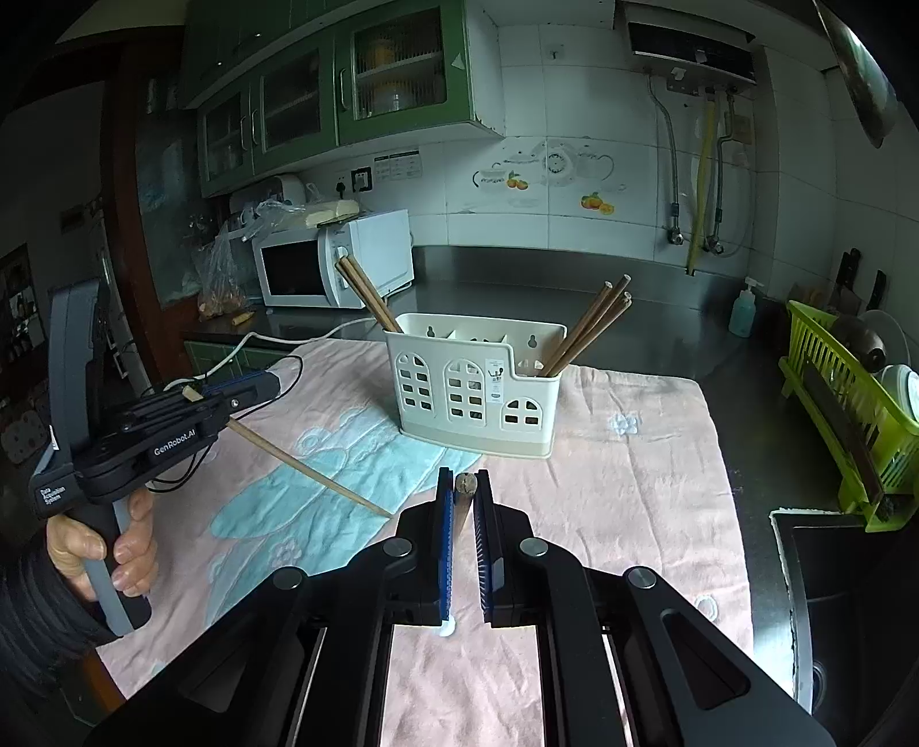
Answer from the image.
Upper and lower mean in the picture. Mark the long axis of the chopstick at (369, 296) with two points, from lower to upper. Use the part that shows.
(398, 335) and (341, 257)
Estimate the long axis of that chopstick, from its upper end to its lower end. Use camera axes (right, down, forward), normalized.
[0.47, 0.71, 0.52]
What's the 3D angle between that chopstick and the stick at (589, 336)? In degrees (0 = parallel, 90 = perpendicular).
52°
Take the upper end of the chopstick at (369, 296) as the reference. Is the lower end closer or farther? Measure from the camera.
Farther
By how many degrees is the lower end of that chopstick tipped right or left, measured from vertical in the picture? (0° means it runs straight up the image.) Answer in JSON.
{"direction": "right", "degrees": 36}
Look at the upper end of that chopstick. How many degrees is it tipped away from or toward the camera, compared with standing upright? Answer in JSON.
{"direction": "away", "degrees": 2}
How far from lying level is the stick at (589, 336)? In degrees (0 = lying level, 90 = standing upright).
54°
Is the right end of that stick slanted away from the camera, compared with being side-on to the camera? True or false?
False
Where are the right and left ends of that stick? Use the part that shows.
(631, 296) and (547, 377)
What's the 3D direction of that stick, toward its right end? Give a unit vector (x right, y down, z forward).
[0.33, -0.49, -0.81]
